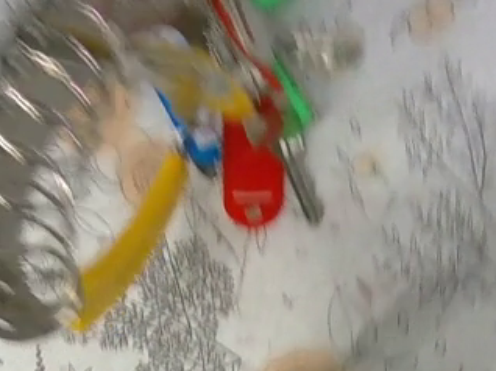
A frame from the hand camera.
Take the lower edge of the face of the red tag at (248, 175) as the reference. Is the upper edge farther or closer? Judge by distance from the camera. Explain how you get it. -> Normal (right, down, forward): x=-0.11, y=-0.22, z=-0.97
Result: Farther
